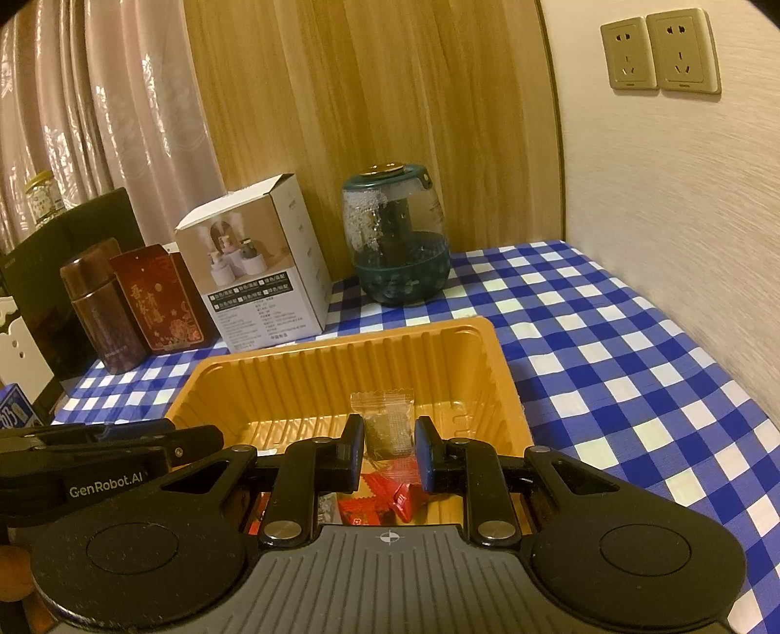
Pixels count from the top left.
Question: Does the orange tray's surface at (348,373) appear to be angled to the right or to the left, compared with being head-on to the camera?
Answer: left

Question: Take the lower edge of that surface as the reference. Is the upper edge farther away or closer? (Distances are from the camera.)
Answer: closer

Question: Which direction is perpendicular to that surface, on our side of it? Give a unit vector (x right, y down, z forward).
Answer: x=-0.09, y=0.27, z=-0.96

